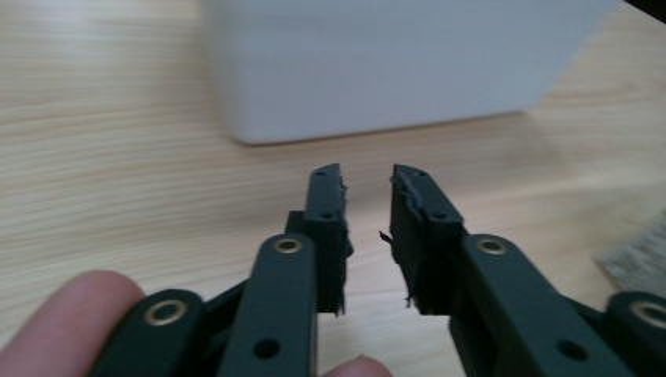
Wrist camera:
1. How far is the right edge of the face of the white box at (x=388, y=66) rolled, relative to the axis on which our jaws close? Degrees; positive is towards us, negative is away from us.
-19
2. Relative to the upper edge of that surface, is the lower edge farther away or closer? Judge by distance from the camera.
Farther away
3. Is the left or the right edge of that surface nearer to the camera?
The left edge
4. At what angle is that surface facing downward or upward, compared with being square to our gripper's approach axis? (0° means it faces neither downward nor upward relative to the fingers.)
Downward by 38 degrees
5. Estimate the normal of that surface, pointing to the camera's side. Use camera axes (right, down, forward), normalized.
[0.33, 0.78, -0.53]
